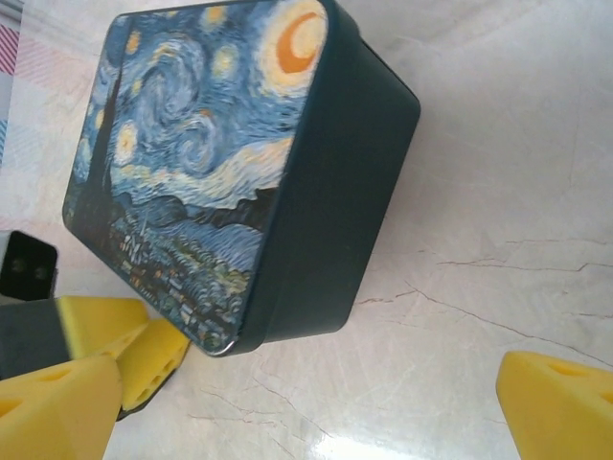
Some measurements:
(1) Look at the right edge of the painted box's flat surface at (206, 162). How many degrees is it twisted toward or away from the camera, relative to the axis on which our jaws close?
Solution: Toward by 37°.
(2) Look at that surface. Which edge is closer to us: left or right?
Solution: Right.
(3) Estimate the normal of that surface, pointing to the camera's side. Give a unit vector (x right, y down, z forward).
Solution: [-0.61, -0.11, -0.79]
